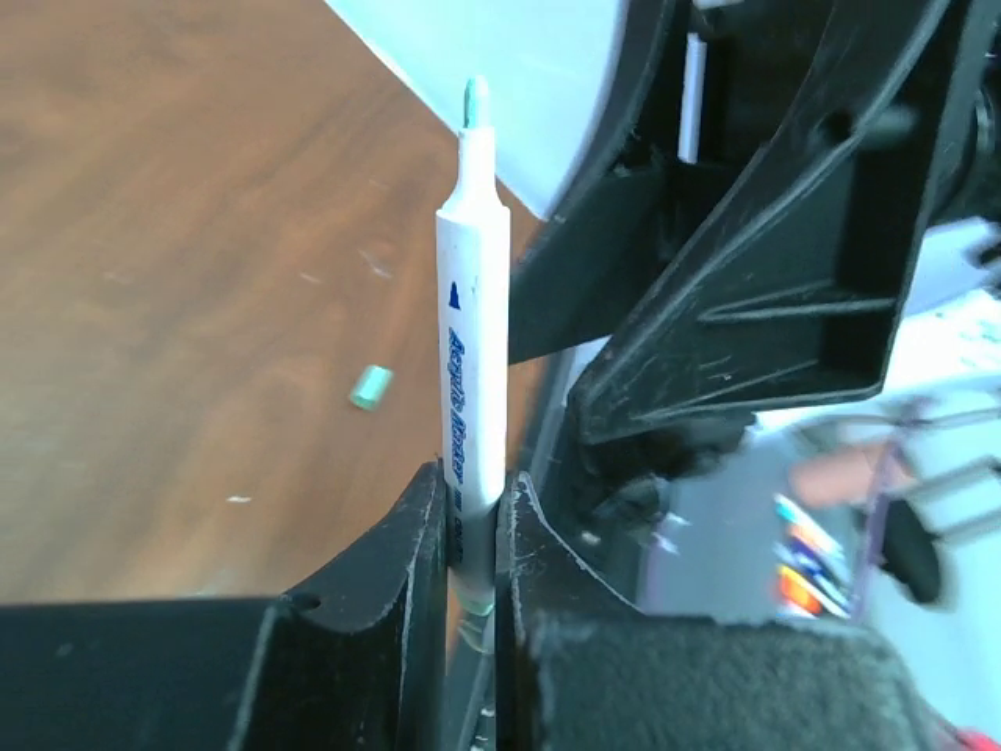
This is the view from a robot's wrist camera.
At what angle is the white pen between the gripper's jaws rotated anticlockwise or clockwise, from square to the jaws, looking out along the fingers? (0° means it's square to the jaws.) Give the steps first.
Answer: Ends: upper [475, 77]; lower [473, 614]
Axis, lower to upper (right, down, forward): [0.02, -0.90, -0.44]
Fingers: [0.00, -0.74, 0.67]
Result: Clockwise by 1 degree.
